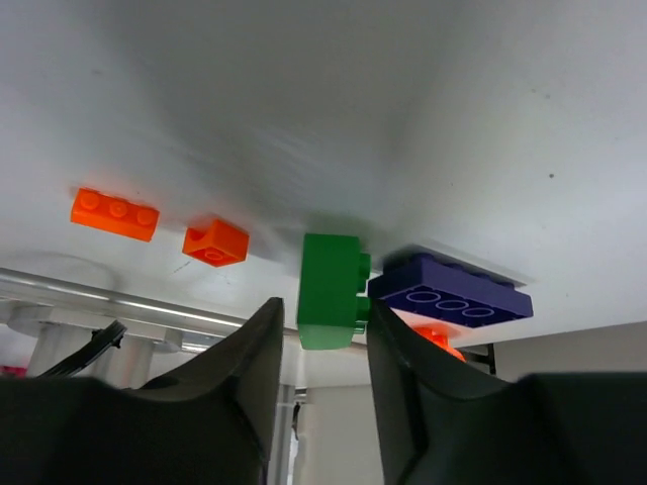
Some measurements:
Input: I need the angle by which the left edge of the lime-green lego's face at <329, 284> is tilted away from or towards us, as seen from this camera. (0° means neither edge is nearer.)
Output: 3° towards
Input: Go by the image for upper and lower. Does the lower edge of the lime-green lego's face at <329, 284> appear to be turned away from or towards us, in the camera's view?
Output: Towards
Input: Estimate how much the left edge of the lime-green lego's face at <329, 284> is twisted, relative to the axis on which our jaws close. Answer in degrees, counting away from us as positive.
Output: -2
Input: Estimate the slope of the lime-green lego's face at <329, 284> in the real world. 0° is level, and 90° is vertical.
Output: 81°
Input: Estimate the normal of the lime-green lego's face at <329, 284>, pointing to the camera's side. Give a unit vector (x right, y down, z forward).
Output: x=0.03, y=-0.27, z=-0.96
